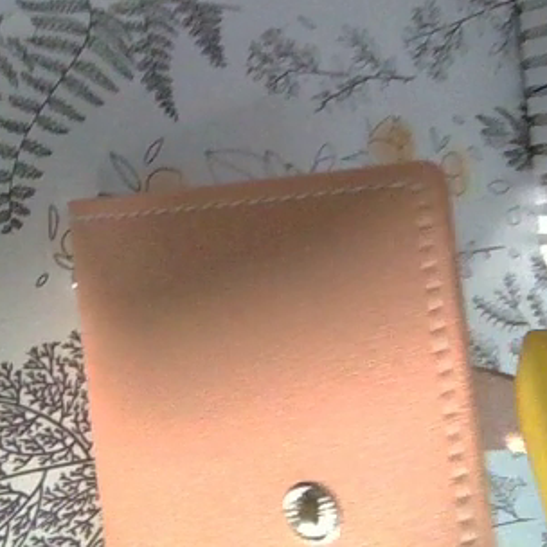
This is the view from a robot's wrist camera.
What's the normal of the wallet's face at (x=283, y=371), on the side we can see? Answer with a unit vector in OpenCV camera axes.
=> x=-0.16, y=0.20, z=-0.97
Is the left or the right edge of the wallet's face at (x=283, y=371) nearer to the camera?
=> The right edge.
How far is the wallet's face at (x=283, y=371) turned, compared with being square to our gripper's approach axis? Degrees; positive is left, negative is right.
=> 13
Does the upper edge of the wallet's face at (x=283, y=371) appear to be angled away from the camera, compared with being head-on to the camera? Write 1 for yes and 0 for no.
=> 0
